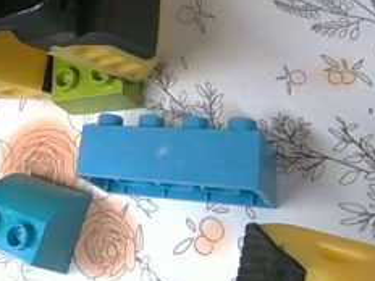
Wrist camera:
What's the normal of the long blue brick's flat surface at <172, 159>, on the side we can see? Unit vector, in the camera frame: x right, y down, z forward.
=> [-0.27, -0.25, -0.93]
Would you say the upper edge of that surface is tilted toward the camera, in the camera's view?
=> No.
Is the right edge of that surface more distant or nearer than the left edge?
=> Nearer.
